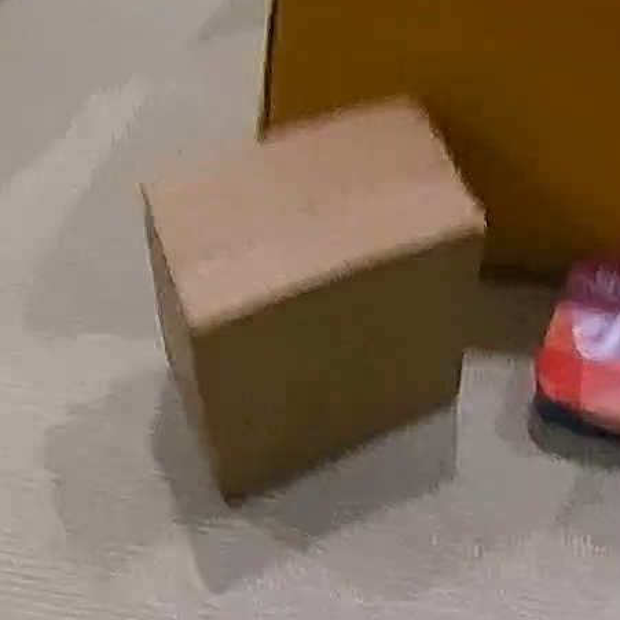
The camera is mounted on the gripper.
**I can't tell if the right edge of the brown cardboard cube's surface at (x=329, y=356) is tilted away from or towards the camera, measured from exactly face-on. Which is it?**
Away.

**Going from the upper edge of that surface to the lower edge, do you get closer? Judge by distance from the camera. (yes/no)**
No.

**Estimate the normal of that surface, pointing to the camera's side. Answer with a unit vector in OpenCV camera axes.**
(0.37, 0.68, -0.63)

